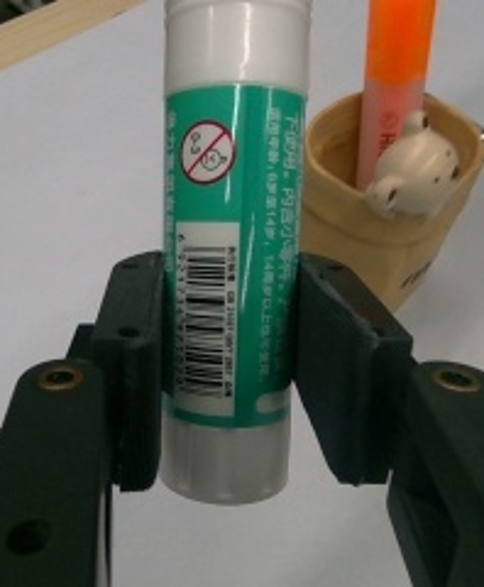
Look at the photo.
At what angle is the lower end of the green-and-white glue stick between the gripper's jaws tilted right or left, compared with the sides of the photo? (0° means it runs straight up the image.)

2° left.

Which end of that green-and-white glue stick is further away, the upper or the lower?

Lower.

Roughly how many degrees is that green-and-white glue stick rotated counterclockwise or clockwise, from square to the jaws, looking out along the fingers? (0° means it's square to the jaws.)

1° clockwise.

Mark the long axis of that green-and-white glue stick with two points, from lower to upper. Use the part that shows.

(225, 505) and (239, 0)

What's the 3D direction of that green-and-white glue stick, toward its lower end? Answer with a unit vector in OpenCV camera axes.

(-0.03, 0.98, 0.19)

